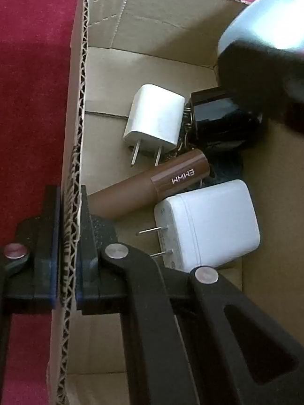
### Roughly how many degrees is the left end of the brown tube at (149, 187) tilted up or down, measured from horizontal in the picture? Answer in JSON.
{"direction": "down", "degrees": 24}

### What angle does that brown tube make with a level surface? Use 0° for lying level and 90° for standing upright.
17 degrees

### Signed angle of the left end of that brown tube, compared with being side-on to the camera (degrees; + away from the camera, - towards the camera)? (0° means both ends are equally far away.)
-6

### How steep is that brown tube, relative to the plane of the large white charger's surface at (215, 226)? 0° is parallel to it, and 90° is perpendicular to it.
15 degrees

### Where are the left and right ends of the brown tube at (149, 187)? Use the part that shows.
(90, 211) and (207, 159)

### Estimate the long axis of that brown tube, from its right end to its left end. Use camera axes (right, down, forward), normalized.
x=-0.92, y=0.39, z=-0.09

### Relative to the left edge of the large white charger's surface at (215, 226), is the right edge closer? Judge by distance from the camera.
no

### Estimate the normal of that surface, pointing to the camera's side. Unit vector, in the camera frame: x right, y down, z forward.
x=0.31, y=-0.15, z=-0.94

